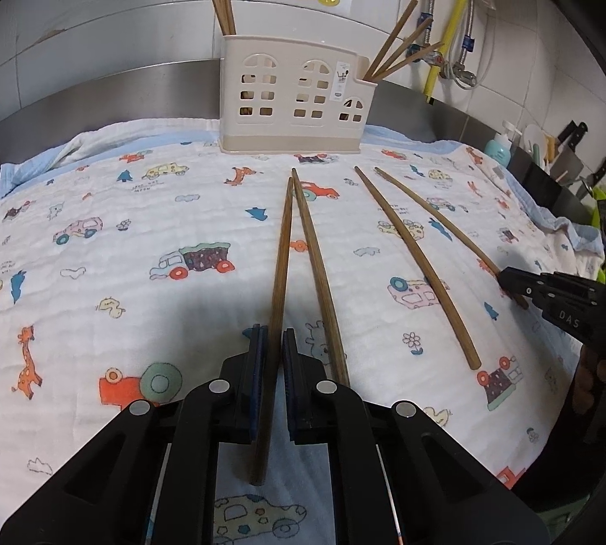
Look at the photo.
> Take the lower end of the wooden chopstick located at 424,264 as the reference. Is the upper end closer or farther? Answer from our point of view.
Farther.
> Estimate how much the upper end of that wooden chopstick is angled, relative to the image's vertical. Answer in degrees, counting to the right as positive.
-31
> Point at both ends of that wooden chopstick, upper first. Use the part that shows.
354,167 and 476,369
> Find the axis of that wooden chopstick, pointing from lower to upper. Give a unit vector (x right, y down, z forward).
x=-0.21, y=-0.75, z=0.62
